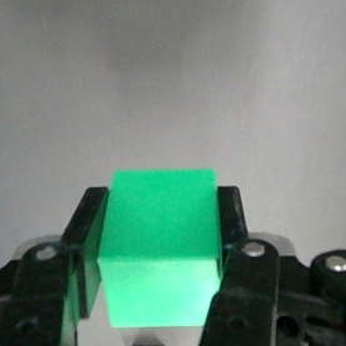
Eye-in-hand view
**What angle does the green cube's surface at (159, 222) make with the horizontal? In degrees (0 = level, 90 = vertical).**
86°.

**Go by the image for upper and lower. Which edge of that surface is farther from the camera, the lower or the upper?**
Upper.

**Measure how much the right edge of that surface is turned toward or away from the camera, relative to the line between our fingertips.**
Toward by 5°.

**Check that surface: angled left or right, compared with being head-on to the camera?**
Left.

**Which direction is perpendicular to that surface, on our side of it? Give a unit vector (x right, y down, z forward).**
x=-0.12, y=-0.70, z=-0.71

